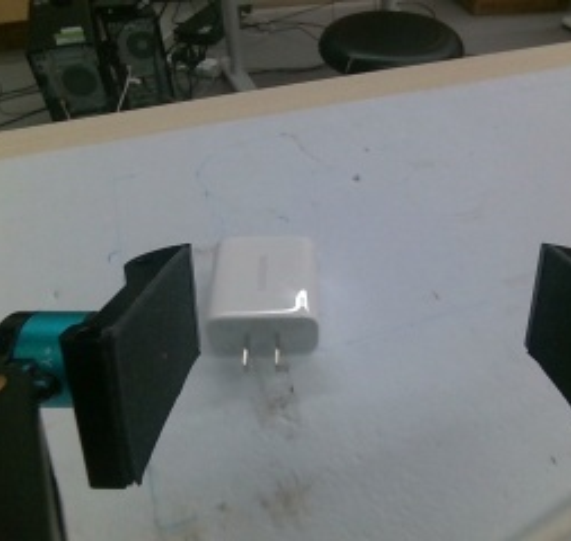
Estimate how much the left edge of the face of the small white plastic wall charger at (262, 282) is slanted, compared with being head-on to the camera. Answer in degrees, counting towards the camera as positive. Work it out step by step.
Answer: Normal (right, down, forward): [-0.02, -0.70, -0.71]
Result: -5
